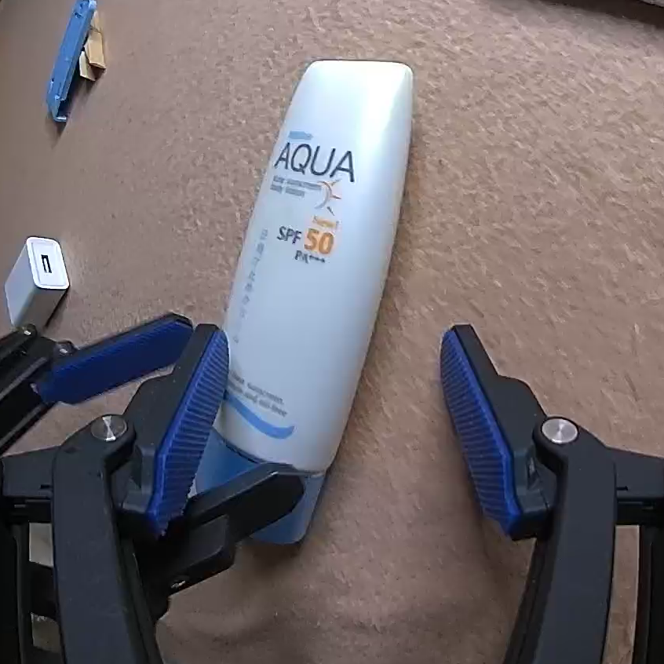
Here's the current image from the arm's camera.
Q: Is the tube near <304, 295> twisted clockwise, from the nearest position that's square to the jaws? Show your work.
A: Ends: upper <372, 55>; lower <237, 533>
Axis, lower to upper (right, down, forward): [0.27, -0.95, -0.17]
Fingers: [0.00, -0.49, 0.87]
Result: yes
